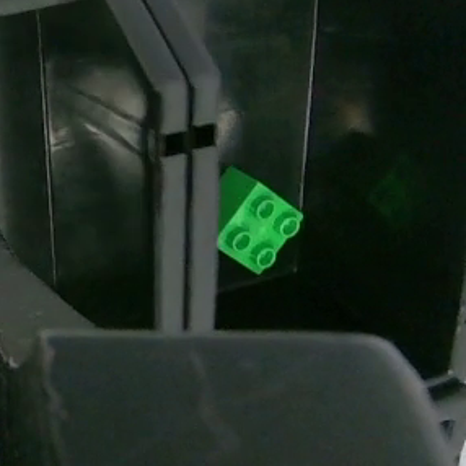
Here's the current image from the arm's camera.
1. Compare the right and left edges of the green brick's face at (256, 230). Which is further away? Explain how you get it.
Normal (right, down, forward): [0.58, 0.39, -0.72]
Result: Right.
